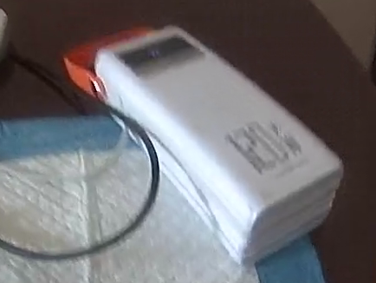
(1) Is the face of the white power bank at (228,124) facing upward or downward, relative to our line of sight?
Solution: Up
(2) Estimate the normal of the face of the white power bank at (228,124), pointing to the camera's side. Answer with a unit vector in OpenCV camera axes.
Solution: [0.06, -0.76, -0.65]
